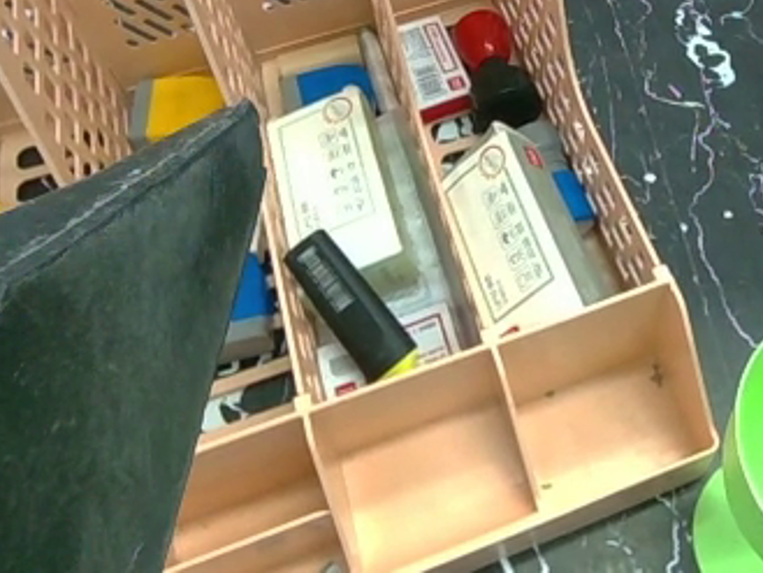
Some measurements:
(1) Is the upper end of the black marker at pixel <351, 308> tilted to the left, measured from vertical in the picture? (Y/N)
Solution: Y
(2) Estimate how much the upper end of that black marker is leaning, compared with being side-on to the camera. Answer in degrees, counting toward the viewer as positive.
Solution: -1
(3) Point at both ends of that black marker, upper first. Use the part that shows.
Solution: <300, 240> and <402, 377>
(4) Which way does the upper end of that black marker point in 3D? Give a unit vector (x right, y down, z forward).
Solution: (-0.62, -0.79, 0.02)
